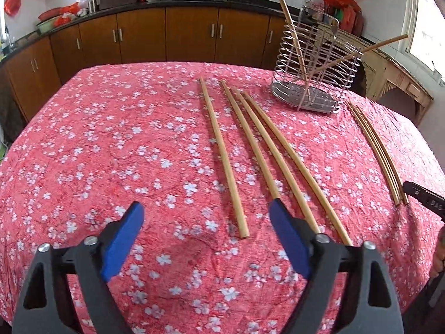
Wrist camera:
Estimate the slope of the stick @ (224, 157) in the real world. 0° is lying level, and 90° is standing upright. 0 deg
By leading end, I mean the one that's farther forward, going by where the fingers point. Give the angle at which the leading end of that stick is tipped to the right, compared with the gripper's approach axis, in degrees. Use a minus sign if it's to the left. -10
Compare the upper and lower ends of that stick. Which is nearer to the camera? lower
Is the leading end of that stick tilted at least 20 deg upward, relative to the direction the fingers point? yes
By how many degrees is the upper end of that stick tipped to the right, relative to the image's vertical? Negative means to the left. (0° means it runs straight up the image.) -16
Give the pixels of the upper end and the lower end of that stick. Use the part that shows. (200, 77) and (245, 237)
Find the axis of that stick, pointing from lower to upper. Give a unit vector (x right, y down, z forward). (-0.20, -0.79, 0.58)
